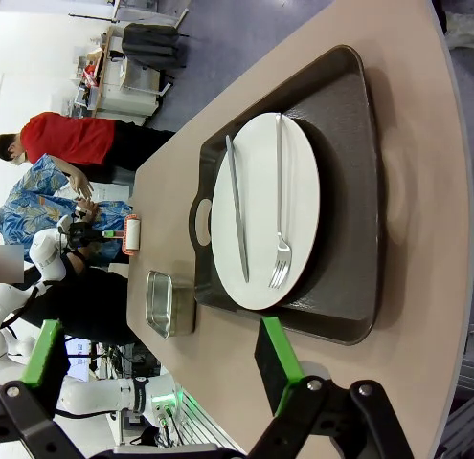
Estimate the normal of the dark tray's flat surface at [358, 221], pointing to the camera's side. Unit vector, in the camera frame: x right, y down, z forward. x=-0.83, y=-0.07, z=-0.56
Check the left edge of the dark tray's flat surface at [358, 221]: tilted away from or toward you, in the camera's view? Away
